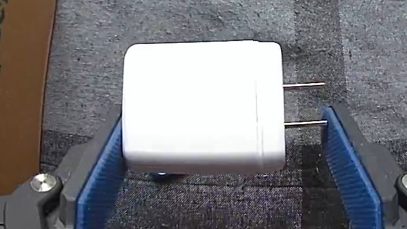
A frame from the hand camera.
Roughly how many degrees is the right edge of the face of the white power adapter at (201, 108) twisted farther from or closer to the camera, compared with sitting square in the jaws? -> 1° closer
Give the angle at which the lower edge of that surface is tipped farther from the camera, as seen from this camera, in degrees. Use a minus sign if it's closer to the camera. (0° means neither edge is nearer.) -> -8
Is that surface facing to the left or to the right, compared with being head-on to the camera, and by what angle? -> 5° left
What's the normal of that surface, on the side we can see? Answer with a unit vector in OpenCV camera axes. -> [-0.09, -0.11, -0.99]
